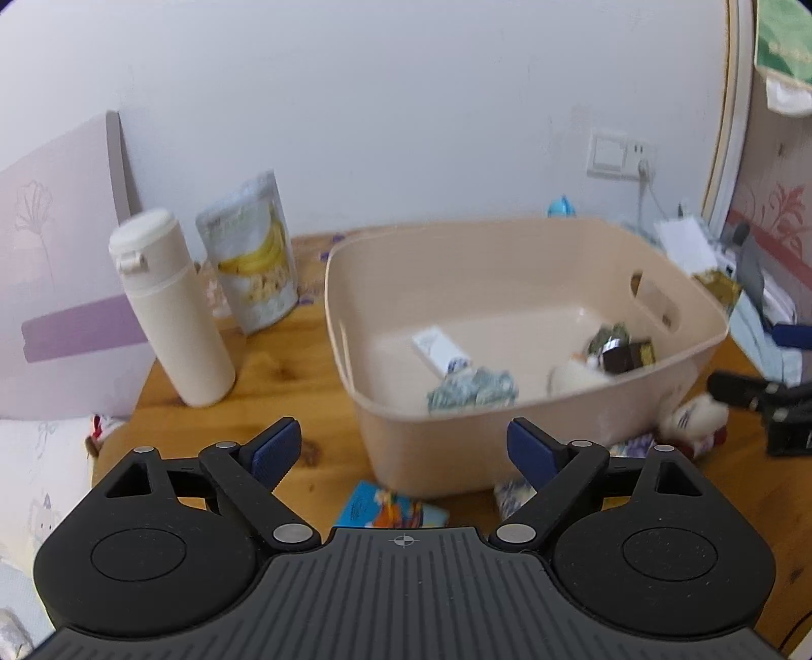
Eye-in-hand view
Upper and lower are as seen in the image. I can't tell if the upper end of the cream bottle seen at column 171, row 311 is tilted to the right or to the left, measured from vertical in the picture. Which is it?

To the left

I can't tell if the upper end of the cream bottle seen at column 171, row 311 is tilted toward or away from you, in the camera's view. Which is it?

Toward me

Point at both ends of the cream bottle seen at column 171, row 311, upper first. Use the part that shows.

column 136, row 215 and column 216, row 403

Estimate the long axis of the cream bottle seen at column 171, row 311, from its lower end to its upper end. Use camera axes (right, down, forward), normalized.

(-0.01, -0.77, -0.64)

